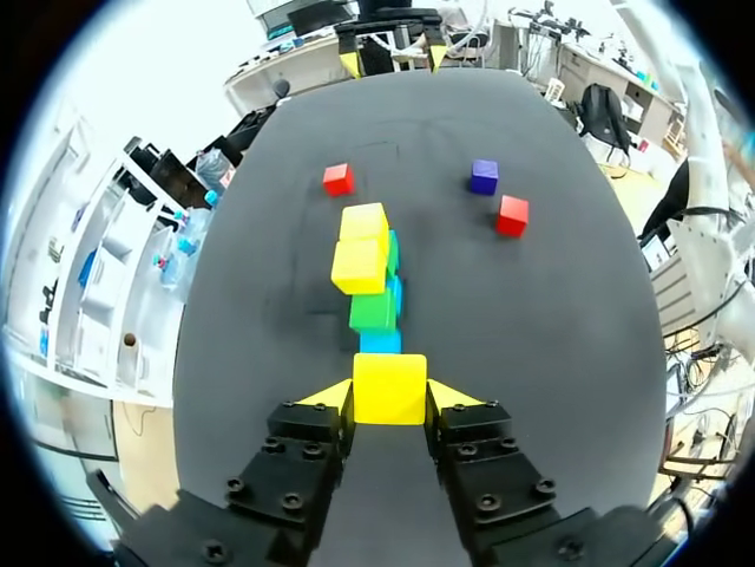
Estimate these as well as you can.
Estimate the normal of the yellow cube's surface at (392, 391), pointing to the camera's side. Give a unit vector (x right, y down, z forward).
[-0.15, -0.33, -0.93]
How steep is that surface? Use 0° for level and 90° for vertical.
5°
